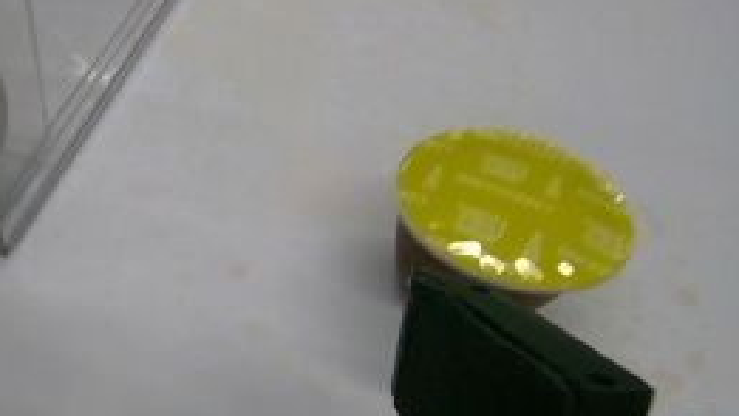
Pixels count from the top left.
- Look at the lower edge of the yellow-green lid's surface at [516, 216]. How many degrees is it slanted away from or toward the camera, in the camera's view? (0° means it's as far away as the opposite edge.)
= toward by 39°
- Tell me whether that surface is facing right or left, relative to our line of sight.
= right
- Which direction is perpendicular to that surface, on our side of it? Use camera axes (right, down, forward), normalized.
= (0.21, -0.60, -0.77)
